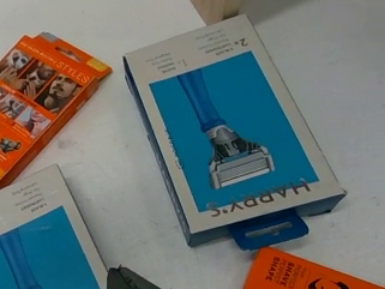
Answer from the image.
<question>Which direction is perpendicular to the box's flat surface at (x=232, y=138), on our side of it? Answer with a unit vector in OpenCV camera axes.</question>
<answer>x=0.05, y=-0.49, z=-0.87</answer>
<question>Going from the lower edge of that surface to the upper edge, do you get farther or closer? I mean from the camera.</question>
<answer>farther</answer>
